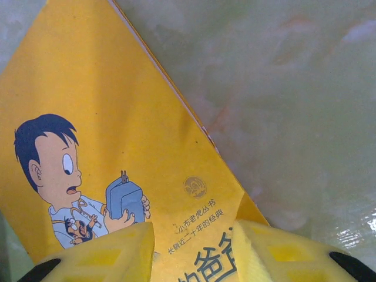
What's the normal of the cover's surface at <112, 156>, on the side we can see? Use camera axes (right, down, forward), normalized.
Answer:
[-0.32, 0.14, -0.94]
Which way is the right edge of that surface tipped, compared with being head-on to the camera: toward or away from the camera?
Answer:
toward
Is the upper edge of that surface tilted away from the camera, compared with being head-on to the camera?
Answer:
no
